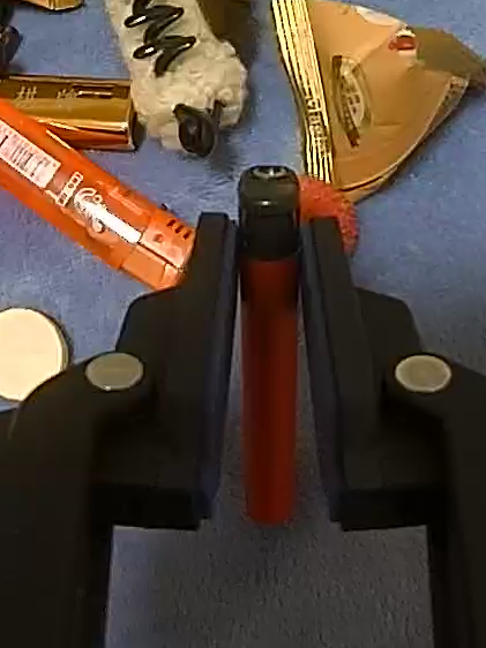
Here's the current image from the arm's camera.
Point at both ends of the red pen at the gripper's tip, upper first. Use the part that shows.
<272, 166> and <268, 524>
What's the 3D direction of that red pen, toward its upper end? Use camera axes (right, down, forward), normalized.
[0.00, -0.89, -0.46]
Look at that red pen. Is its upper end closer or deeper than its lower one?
closer
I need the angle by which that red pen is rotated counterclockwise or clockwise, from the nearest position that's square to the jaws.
0°
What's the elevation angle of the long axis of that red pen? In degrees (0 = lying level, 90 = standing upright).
41°
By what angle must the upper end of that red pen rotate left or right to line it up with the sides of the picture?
turn it 1° left
